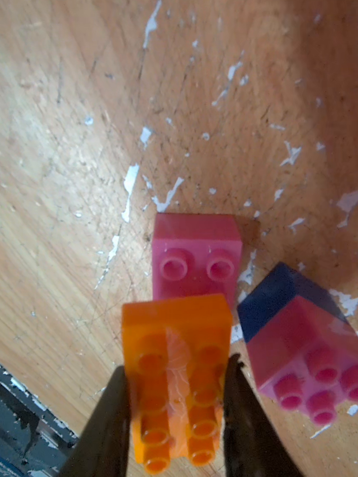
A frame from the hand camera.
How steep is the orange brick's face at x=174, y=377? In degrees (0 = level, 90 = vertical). 10°.
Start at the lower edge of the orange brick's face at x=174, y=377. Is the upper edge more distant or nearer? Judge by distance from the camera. Nearer.
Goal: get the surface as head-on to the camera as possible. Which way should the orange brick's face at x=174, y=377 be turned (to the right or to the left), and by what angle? Turn it 4° left.
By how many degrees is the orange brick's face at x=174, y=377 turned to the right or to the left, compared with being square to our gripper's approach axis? 4° right.
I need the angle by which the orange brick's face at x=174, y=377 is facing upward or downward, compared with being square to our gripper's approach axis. 8° up.
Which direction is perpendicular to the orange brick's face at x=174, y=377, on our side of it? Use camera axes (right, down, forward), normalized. x=0.06, y=0.37, z=-0.93
